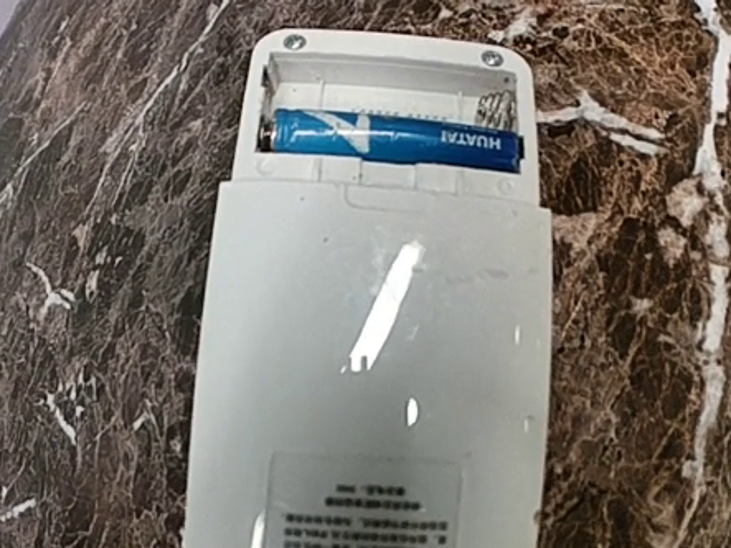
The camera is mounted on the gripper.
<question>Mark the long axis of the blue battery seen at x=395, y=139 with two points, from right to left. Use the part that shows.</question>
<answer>x=520, y=155 and x=269, y=131</answer>
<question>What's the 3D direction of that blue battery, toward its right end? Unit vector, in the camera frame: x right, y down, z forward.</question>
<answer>x=1.00, y=0.09, z=0.00</answer>
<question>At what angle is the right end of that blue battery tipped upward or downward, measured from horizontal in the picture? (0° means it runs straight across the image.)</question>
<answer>Down by 5°</answer>
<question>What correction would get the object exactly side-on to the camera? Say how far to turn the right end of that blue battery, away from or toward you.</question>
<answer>Turn it toward me by 2°</answer>
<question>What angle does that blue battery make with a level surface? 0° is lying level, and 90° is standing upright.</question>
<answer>29°</answer>
